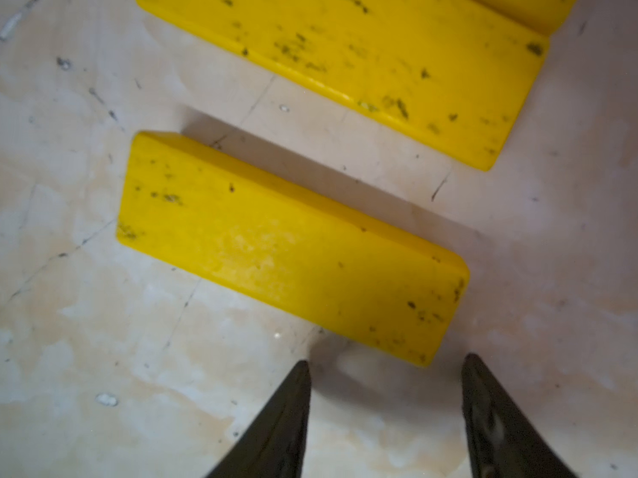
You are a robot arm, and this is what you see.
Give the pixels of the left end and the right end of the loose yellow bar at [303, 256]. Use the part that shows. [113, 172] and [455, 323]
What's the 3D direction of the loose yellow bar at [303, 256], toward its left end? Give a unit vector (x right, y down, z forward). x=-0.91, y=-0.39, z=0.09
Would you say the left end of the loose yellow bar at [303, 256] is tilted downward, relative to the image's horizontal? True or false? False
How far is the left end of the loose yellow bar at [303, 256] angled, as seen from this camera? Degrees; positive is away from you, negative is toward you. 9
